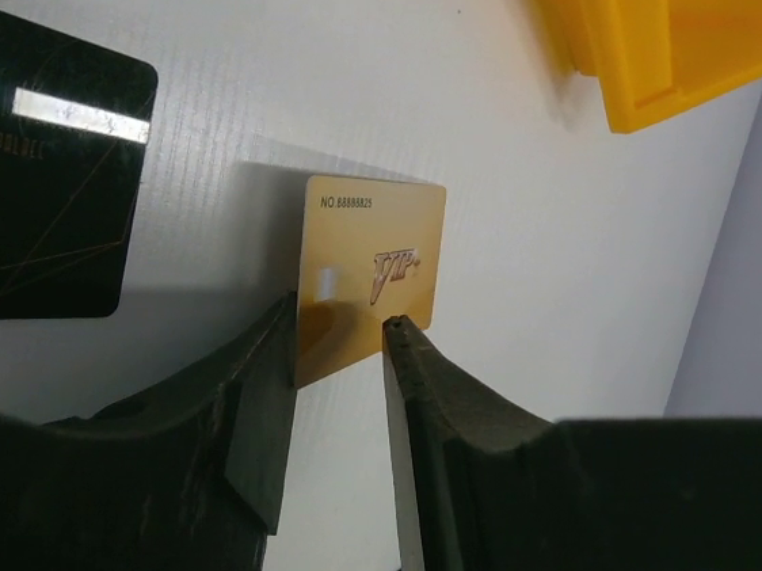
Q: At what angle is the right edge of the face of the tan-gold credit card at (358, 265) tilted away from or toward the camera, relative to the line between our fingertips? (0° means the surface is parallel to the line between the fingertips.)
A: 51° away
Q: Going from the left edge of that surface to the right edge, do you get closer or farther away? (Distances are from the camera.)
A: farther away
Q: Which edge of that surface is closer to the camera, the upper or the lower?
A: upper
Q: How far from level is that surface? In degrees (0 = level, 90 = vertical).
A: 4°
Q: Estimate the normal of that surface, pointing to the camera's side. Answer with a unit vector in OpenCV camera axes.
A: x=0.80, y=0.24, z=-0.55
